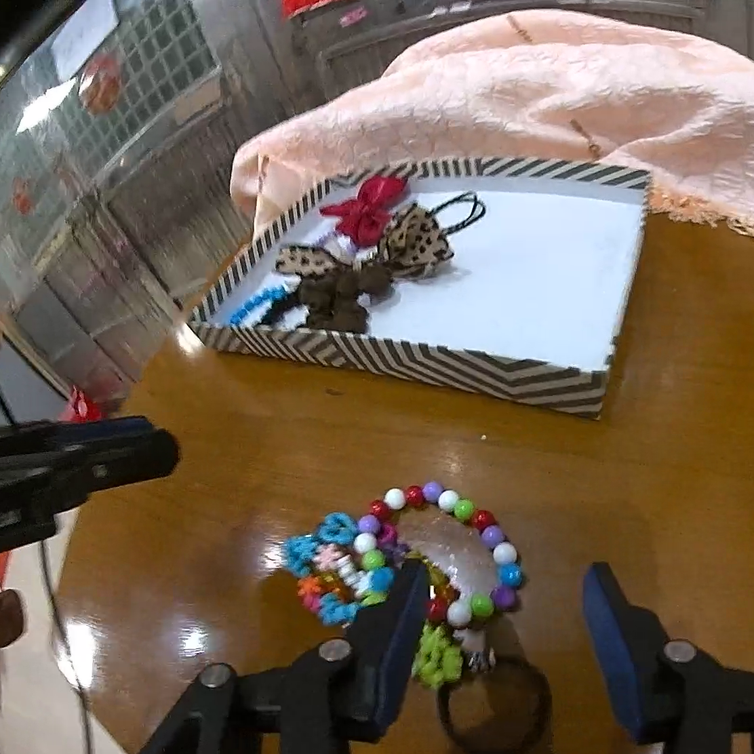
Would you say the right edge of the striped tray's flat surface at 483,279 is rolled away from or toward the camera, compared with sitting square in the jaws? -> Toward
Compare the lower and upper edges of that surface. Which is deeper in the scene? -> Upper
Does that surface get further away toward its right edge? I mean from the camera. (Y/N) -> N
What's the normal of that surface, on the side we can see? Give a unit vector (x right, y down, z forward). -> (-0.38, -0.61, -0.70)
